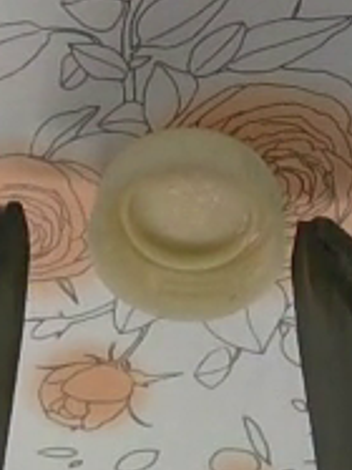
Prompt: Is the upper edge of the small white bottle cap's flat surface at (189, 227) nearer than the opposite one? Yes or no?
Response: yes

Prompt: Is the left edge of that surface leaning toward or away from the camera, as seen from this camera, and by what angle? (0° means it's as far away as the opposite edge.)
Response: 4 deg away from the camera

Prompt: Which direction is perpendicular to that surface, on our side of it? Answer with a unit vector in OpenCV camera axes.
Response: [-0.07, 0.41, -0.91]

